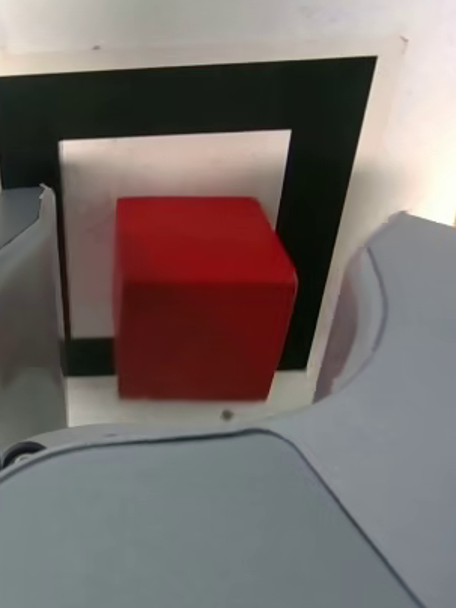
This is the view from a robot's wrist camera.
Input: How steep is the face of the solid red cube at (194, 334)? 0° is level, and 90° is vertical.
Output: 2 degrees
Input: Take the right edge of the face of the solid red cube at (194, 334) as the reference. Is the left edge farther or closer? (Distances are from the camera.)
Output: closer
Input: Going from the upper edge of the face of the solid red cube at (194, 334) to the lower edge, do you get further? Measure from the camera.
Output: yes
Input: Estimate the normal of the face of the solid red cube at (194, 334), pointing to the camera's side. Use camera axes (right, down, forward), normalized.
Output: (0.18, 0.59, -0.79)
